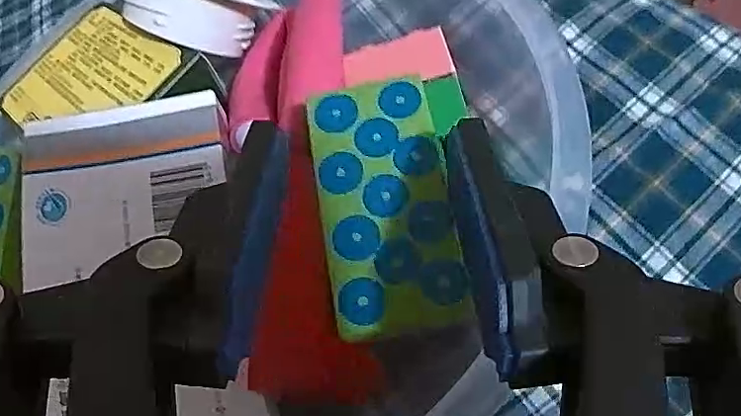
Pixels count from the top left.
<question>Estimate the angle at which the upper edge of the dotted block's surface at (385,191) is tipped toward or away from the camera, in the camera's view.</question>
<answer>21° away</answer>
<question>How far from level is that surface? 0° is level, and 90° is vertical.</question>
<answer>13°</answer>
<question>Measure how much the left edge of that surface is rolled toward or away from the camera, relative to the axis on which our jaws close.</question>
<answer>9° away</answer>
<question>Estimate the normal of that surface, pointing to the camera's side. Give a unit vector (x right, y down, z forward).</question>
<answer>[-0.15, -0.33, -0.93]</answer>
